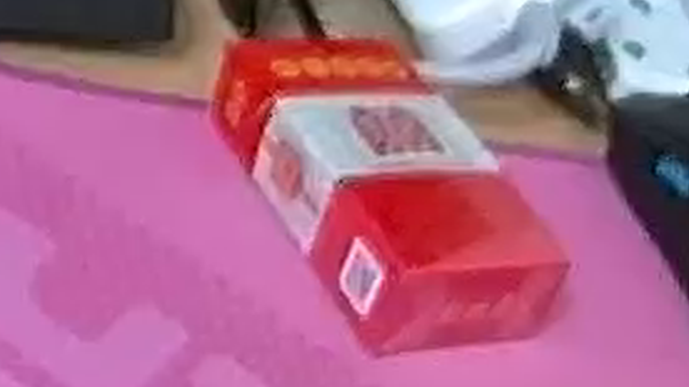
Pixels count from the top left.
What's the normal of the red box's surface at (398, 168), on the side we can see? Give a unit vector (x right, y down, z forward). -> [0.35, -0.77, -0.53]
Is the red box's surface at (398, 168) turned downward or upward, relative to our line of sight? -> Upward.
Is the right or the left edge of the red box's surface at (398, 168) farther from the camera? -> The right edge.
